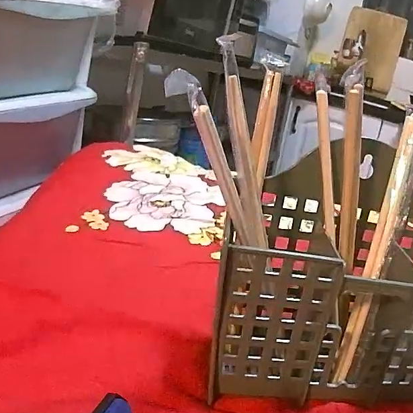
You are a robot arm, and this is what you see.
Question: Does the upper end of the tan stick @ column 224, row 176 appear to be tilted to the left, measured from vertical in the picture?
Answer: yep

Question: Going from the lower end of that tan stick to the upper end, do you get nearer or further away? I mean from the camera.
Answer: nearer

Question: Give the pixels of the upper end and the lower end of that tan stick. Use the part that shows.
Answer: column 199, row 106 and column 249, row 247

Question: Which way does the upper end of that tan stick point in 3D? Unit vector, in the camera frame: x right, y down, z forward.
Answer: (-0.32, -0.77, -0.56)

